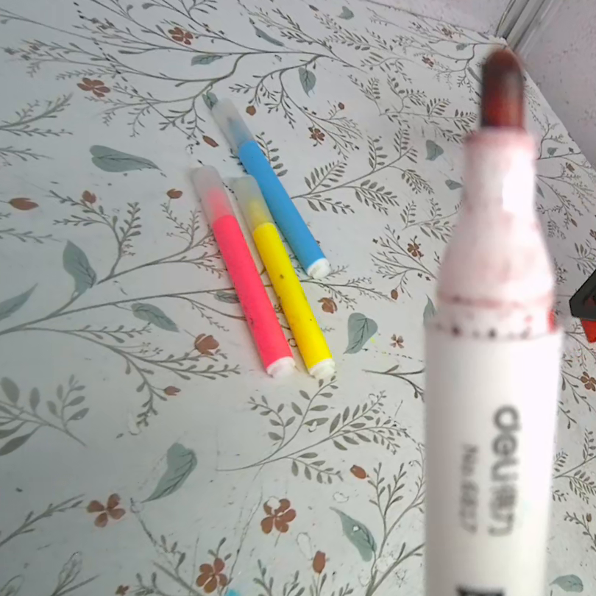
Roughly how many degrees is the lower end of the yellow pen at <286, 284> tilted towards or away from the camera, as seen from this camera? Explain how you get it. Ends: lower <327, 380>; upper <240, 176>
Axis, upper to lower (right, down, forward): x=0.33, y=0.80, z=-0.50
Result: towards by 33°
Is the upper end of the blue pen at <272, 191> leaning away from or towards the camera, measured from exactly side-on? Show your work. Ends: upper <212, 90>; lower <323, 278>
Axis, lower to upper (right, down, forward): x=-0.44, y=-0.78, z=0.45
Result: away
